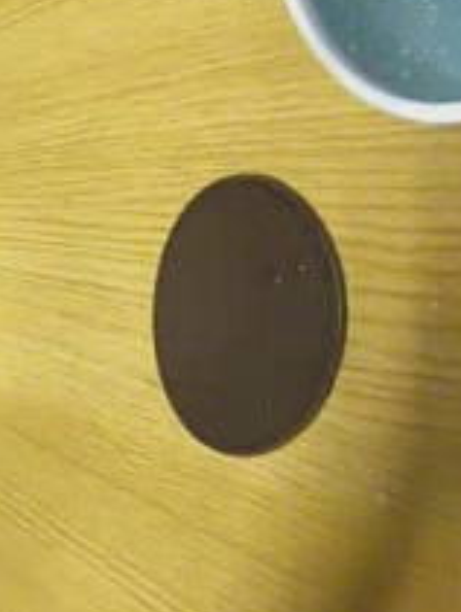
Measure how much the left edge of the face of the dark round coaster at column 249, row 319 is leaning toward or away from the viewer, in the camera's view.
42° away from the viewer
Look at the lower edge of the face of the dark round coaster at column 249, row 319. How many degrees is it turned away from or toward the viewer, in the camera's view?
4° away from the viewer
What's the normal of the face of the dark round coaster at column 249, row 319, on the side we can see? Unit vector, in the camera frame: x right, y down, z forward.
(-0.68, 0.04, -0.73)
